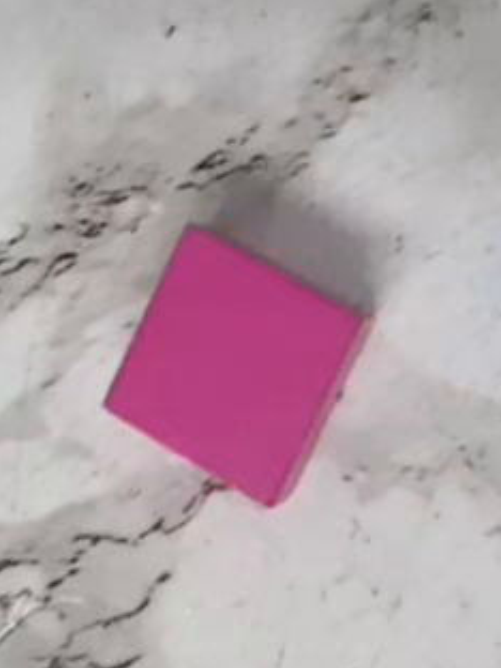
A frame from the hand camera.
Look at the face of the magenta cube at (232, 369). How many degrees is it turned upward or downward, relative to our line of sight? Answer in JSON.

{"direction": "down", "degrees": 3}

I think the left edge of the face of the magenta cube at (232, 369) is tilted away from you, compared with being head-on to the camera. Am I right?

yes

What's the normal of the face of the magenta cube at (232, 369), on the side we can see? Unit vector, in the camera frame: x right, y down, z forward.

[-0.24, 0.02, -0.97]

